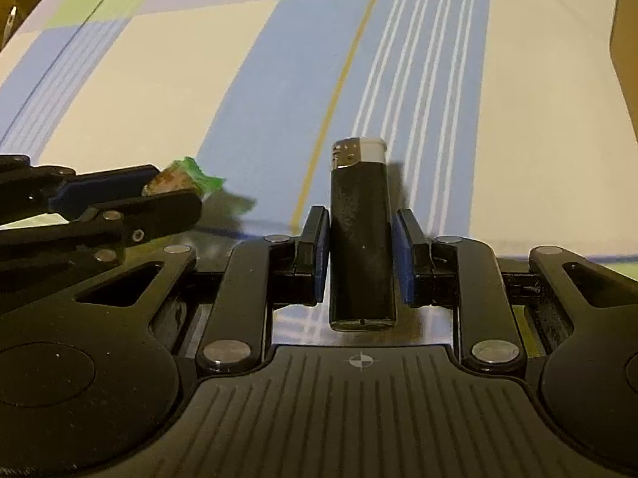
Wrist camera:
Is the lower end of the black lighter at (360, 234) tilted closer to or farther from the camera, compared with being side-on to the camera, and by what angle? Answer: Closer to the camera by 29°
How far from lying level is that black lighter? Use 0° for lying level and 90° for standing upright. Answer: 4°
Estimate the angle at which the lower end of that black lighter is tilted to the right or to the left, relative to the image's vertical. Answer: To the right by 2°
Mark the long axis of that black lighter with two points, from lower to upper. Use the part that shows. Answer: (363, 330) and (357, 138)
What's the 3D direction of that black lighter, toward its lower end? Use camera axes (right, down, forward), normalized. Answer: [-0.02, 0.89, -0.46]
